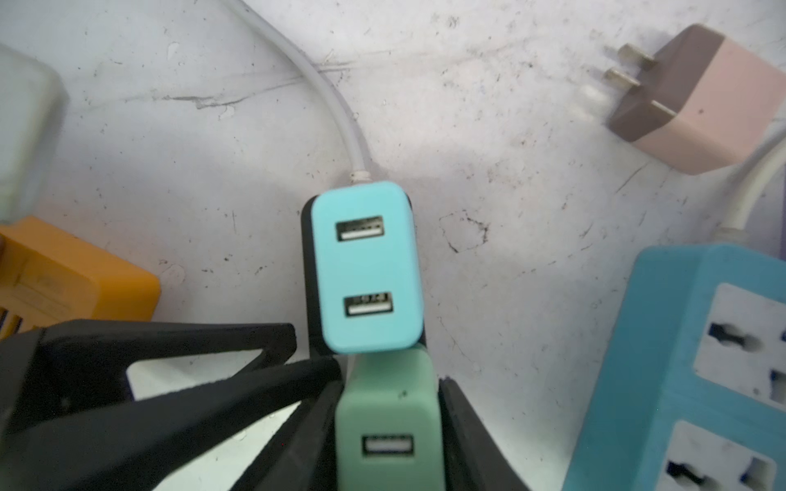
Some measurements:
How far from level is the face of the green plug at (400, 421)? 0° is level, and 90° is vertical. 2°
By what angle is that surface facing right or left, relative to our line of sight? 2° left
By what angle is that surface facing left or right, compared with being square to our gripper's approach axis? 5° left
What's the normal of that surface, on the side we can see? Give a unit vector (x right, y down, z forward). x=-0.06, y=-0.03, z=-1.00
